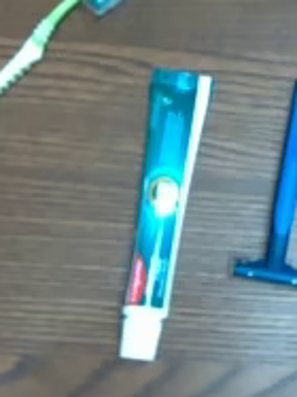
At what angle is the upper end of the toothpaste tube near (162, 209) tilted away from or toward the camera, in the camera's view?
Away by 9°
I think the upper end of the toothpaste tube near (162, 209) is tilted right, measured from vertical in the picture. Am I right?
Yes
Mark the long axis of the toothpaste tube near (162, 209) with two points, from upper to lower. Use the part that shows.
(183, 70) and (139, 359)
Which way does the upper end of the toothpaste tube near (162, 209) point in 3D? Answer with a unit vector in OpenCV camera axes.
[0.14, -0.98, 0.16]
